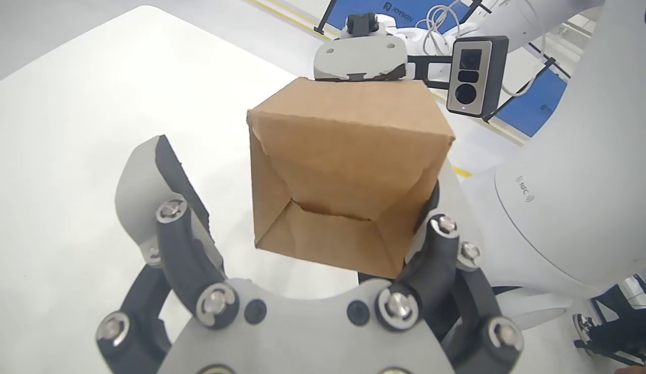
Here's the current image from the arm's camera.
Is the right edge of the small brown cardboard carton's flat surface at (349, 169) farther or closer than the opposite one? closer
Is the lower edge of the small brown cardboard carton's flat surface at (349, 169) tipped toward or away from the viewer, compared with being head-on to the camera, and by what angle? away from the viewer by 37 degrees
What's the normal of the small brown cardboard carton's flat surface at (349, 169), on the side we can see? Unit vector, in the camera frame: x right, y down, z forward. x=-0.28, y=0.64, z=-0.71
